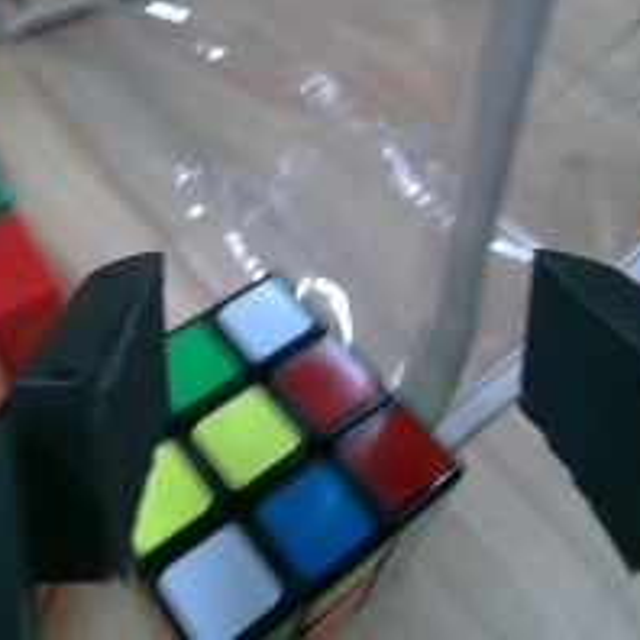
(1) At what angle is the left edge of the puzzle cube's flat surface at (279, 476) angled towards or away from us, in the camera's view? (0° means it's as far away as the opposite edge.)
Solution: towards by 3 deg
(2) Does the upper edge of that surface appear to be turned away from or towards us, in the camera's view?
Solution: away
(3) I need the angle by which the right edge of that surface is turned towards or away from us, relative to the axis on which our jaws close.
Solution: away by 3 deg
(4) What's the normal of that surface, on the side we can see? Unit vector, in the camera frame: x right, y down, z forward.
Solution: x=0.10, y=-0.56, z=-0.82
